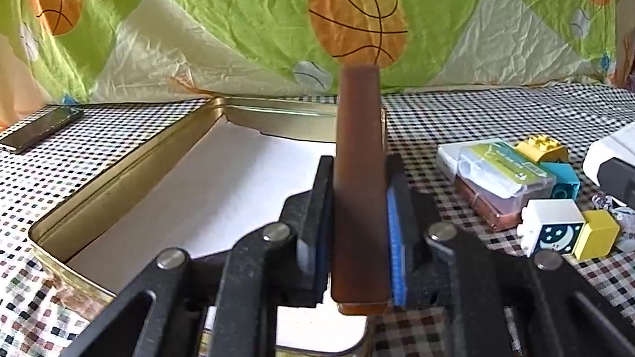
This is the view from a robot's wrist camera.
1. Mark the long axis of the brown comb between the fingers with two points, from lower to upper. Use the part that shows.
(359,314) and (360,65)
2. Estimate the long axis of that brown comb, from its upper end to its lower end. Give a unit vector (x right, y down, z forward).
[-0.07, 0.89, -0.45]
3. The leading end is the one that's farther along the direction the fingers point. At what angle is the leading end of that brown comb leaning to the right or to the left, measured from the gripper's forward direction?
1° to the right.
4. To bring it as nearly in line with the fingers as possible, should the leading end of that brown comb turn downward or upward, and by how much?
Turn it 31° downward.
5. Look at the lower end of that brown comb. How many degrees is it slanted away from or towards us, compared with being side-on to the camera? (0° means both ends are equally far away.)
29° towards us.
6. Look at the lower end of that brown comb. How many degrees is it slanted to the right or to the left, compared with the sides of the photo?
0°.
